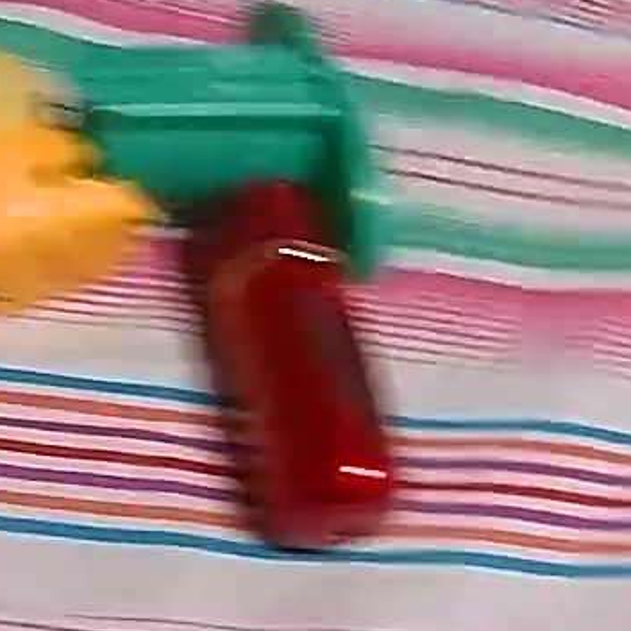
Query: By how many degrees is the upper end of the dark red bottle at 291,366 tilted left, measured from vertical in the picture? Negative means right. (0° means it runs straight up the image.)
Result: 15
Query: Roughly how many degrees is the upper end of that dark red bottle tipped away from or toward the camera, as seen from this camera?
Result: away by 30 degrees
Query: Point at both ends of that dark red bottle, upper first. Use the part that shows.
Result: 239,188 and 332,546
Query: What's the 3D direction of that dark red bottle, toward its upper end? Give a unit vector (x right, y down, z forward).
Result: [-0.25, -0.82, 0.52]
